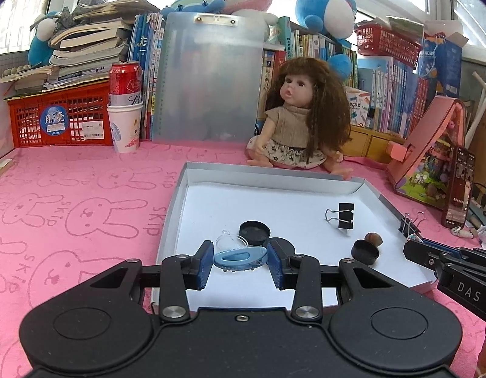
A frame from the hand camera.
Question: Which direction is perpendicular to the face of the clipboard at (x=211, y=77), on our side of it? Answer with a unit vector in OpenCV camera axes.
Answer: x=0.12, y=0.35, z=-0.93

